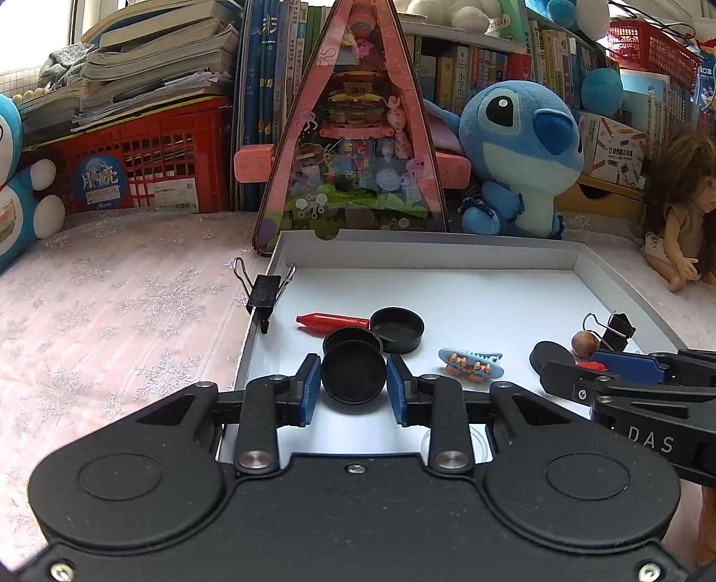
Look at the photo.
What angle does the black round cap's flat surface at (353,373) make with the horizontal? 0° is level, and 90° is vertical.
40°
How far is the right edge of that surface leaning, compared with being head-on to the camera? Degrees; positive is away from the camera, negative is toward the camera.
1
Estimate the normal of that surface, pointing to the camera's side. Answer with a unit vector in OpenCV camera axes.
x=0.04, y=-0.26, z=-0.96
